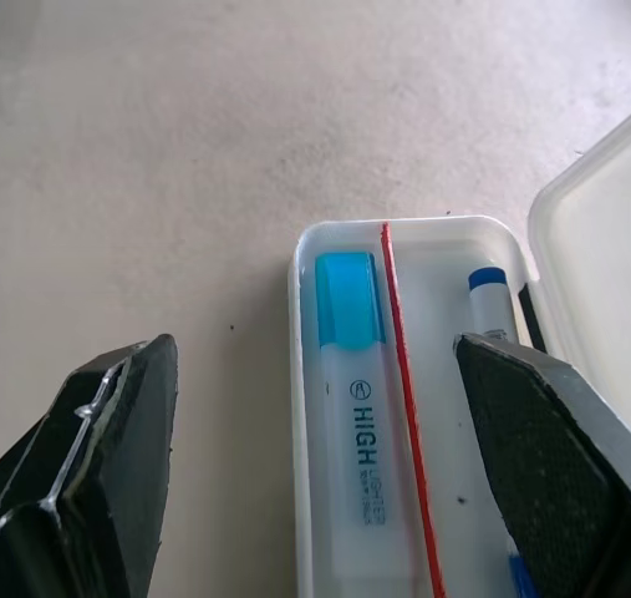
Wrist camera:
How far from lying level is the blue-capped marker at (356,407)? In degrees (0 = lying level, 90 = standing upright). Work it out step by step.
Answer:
Ends: upper (342,252); lower (370,586)
Axis, lower to upper (right, down, forward): x=-0.06, y=-0.95, z=0.30
Up: x=0.01, y=-0.43, z=-0.90
Result: 8°
